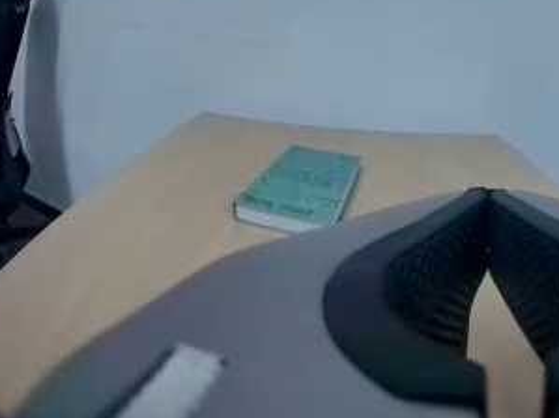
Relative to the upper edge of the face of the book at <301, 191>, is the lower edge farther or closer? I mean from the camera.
Closer
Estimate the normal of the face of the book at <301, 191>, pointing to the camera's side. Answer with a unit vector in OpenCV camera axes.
[-0.05, -0.80, -0.59]
